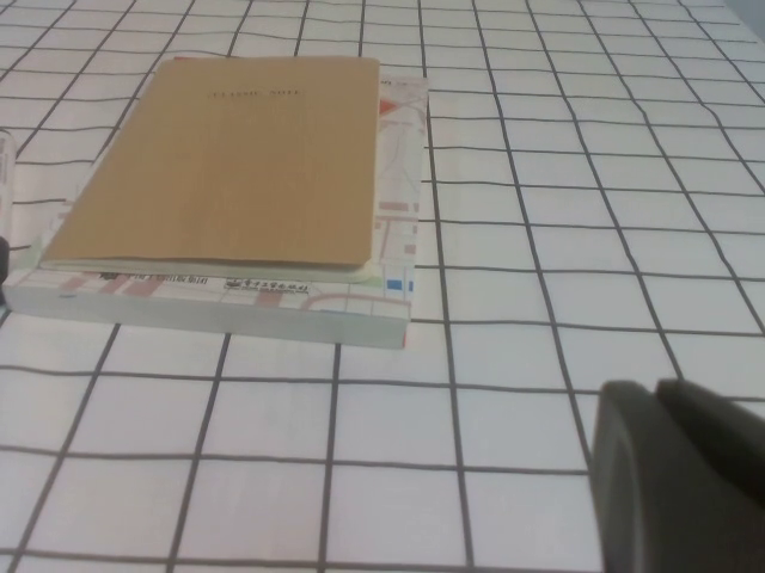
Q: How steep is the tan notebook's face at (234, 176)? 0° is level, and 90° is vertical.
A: 2°.
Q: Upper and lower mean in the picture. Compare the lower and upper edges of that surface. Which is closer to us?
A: The lower edge.
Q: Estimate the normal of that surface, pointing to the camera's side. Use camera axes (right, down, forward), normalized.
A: [0.02, -0.76, -0.65]
